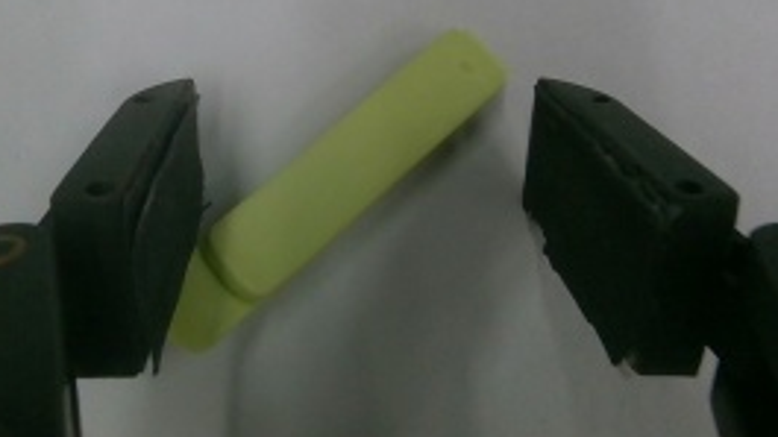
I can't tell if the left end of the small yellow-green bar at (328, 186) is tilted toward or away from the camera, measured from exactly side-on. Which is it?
Toward the camera
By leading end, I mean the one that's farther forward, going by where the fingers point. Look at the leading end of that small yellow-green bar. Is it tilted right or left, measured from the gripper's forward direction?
Right
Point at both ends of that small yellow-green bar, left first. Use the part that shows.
(164, 333) and (485, 45)
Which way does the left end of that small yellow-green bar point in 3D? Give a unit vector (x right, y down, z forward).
x=-0.72, y=0.67, z=-0.17
